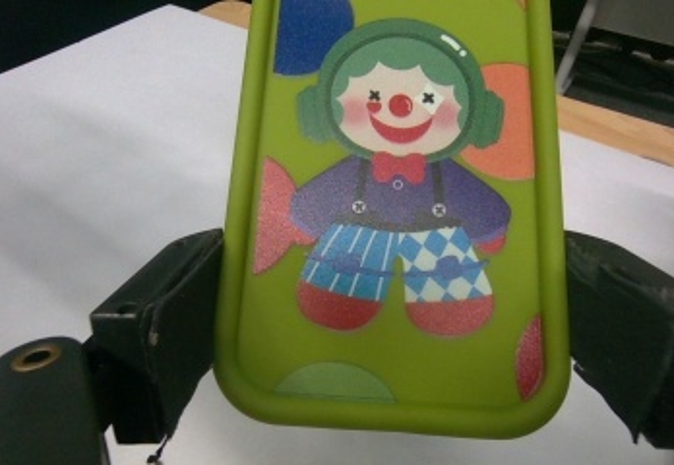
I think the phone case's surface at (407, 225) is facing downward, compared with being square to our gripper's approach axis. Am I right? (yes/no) no
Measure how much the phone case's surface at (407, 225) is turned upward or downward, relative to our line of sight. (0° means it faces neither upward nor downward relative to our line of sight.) 11° up
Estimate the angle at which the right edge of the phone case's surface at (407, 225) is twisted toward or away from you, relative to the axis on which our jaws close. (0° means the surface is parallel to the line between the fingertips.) 3° toward
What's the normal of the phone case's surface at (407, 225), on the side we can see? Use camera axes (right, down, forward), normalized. [-0.06, -0.18, -0.98]
